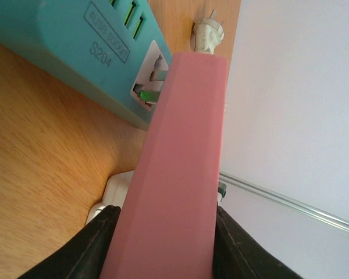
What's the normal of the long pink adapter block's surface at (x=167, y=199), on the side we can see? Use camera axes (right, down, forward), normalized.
(0.10, -0.57, -0.81)
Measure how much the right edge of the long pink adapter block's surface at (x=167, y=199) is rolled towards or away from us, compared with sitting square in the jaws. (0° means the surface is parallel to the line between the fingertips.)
3° away
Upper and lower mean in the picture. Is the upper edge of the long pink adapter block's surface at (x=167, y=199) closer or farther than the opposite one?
farther
